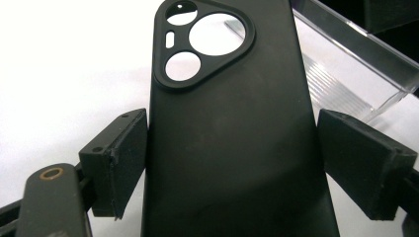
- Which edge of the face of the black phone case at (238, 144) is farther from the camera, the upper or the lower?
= upper
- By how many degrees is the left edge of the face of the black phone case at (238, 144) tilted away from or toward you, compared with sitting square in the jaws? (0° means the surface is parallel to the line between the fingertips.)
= 5° away
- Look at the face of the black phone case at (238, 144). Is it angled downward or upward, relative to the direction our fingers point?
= up
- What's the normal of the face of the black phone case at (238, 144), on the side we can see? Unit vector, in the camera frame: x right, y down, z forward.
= [-0.09, -0.30, -0.95]
